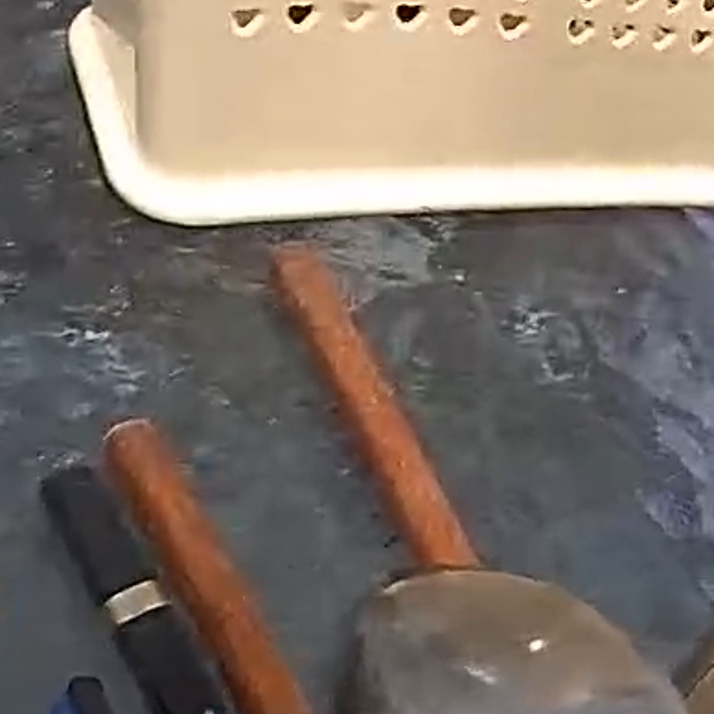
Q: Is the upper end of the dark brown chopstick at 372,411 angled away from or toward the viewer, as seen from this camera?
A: Away.
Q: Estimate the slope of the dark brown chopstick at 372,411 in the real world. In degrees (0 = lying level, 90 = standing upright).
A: 0 degrees.
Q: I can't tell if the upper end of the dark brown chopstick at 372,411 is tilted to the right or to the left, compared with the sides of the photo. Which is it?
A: Left.
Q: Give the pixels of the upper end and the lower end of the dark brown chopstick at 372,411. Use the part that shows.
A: 285,245 and 452,579
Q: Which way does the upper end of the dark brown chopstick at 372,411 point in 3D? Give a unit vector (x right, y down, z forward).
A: [-0.40, -0.75, 0.52]
